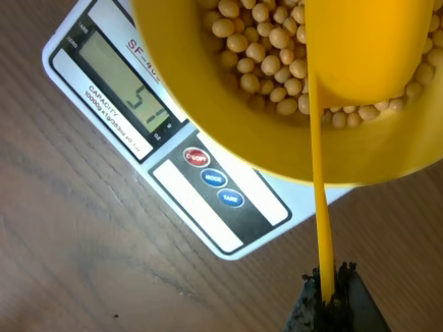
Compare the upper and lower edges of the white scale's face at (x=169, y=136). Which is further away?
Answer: The lower edge.
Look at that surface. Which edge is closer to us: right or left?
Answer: The right edge.
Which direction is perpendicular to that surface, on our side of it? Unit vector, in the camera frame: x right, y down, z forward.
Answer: (-0.41, 0.36, -0.84)
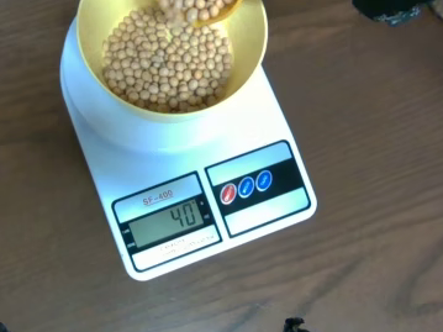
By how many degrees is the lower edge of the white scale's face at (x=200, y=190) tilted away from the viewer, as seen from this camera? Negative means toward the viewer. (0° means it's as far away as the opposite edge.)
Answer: -7
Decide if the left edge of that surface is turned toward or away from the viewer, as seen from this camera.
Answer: Toward the viewer.
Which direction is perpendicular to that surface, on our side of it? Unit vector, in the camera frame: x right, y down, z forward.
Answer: (0.22, -0.18, -0.96)
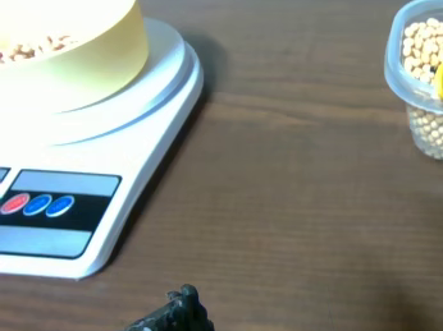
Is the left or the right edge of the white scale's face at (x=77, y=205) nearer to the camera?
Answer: The right edge.
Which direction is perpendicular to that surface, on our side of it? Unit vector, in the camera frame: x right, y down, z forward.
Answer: (-0.32, -0.59, -0.74)
